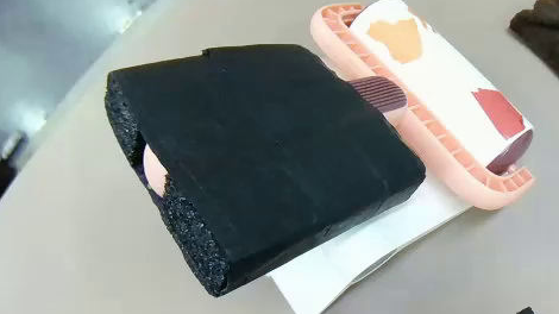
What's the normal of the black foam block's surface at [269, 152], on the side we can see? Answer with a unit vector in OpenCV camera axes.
[0.32, -0.61, -0.73]
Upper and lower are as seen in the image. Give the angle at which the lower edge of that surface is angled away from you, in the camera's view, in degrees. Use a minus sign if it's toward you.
-40
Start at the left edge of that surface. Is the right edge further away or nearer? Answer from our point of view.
further away
